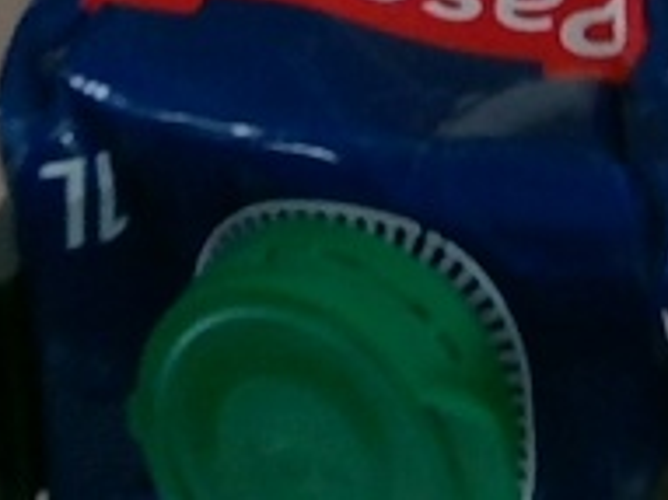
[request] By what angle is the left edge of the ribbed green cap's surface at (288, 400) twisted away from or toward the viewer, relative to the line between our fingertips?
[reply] away from the viewer by 12 deg
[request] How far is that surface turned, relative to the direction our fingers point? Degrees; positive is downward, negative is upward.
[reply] 9
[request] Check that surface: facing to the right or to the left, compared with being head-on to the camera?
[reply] to the left
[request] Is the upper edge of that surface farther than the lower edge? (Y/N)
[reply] N
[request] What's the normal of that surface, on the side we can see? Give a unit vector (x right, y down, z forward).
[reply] (-0.29, 0.61, -0.73)
